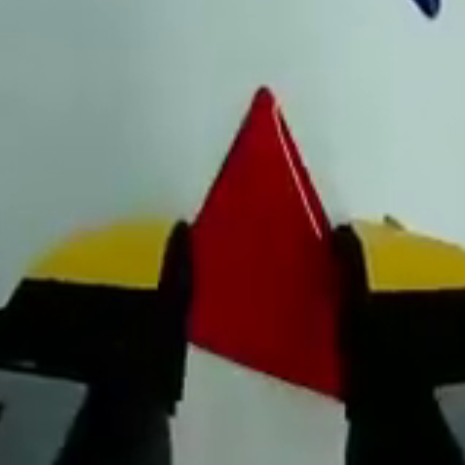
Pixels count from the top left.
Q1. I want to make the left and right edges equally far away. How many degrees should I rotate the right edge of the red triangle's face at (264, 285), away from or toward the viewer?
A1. Turn it 1° away from the viewer

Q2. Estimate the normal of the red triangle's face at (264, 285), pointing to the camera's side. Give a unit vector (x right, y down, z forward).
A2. [-0.06, -0.05, -1.00]

